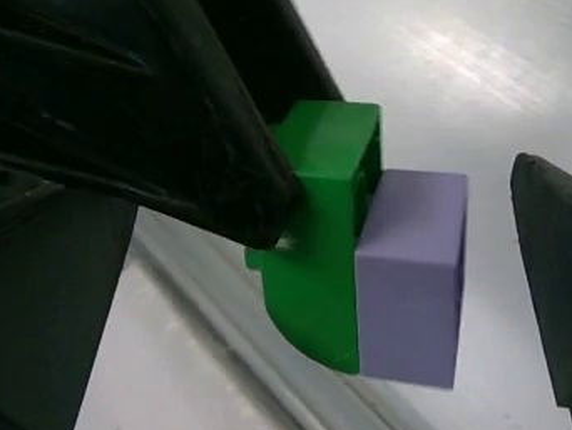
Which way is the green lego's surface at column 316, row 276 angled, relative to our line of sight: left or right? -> Left.
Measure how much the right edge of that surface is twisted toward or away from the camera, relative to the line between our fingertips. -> 20° toward.
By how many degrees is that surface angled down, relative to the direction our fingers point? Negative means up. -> -27
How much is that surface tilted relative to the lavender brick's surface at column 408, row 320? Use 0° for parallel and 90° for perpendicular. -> 7°.
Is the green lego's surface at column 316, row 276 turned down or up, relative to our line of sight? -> Down.
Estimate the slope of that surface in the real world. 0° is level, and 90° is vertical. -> 35°.
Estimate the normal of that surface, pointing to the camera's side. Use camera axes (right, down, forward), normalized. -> x=-0.42, y=0.52, z=-0.75
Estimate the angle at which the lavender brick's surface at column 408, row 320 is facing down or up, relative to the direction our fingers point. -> 22° up.
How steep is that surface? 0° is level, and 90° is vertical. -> 41°.
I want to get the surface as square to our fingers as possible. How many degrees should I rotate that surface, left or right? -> Turn it 15° right.
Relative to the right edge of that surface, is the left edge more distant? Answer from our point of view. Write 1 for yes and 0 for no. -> 1
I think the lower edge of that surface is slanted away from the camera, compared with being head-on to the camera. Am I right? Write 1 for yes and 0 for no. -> 1
